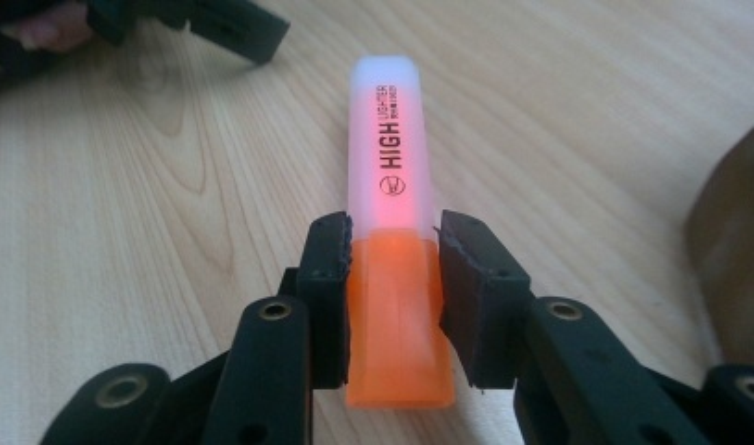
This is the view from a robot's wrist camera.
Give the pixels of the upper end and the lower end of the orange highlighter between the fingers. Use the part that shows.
<384, 56> and <403, 407>
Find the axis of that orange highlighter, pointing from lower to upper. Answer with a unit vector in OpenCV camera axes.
x=-0.02, y=-0.86, z=0.51
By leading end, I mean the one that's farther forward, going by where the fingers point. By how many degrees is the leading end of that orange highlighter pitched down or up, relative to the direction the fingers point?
up by 41 degrees
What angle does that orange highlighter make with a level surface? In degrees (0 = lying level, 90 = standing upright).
3 degrees
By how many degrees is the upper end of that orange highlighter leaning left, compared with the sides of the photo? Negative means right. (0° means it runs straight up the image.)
3
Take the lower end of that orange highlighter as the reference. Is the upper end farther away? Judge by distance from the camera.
yes
